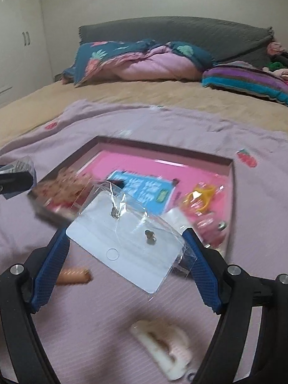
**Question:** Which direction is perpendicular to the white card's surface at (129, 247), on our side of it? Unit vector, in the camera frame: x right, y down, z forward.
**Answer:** [0.11, -0.49, -0.87]

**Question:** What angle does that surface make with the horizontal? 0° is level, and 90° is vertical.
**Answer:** 20 degrees

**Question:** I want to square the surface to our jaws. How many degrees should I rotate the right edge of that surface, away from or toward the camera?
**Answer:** Turn it toward the camera by 2 degrees

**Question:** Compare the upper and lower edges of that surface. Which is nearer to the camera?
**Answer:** Lower

